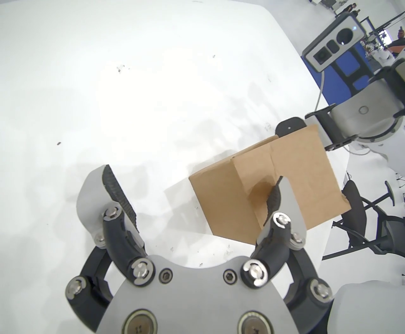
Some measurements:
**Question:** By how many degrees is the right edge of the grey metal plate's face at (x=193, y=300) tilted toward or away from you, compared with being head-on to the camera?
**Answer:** 0°.

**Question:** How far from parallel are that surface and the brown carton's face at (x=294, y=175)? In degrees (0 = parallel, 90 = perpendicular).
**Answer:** 47°.

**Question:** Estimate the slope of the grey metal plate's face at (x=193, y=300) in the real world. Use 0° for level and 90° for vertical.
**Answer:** 40°.

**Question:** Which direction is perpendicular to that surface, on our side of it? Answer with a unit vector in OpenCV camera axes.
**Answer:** [0.05, -0.74, -0.68]

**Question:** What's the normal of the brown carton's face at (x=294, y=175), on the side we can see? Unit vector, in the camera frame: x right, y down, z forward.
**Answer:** [0.10, -0.01, -0.99]

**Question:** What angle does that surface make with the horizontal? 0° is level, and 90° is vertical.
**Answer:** 28°.

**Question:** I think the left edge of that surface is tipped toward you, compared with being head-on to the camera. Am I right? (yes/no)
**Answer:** Yes.

